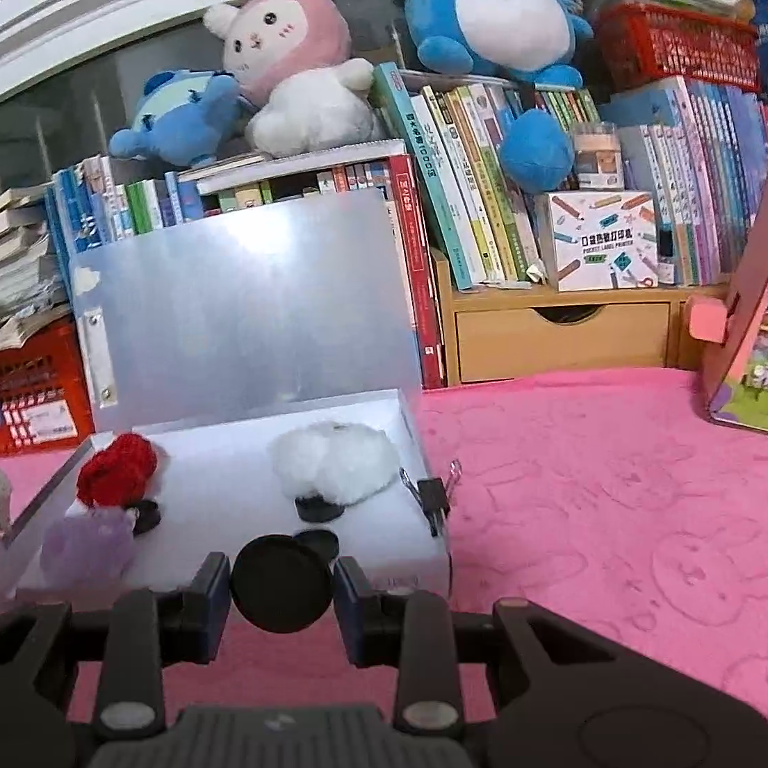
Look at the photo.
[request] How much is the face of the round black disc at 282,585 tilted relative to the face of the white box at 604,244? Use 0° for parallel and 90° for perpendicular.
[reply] 42 deg
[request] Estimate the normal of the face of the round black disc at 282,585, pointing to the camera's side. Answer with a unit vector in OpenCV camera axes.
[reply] (0.08, -0.37, -0.92)
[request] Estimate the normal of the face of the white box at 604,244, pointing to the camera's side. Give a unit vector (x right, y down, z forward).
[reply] (-0.03, 0.34, -0.94)
